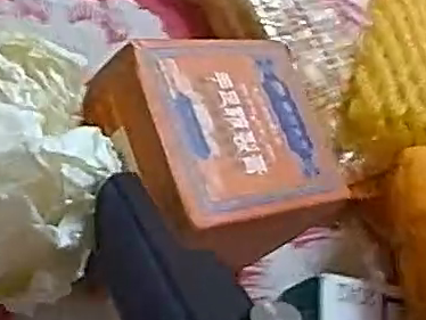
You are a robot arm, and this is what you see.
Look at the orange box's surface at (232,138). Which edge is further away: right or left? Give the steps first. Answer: Normal (right, down, forward): x=0.52, y=-0.44, z=-0.73
Result: right
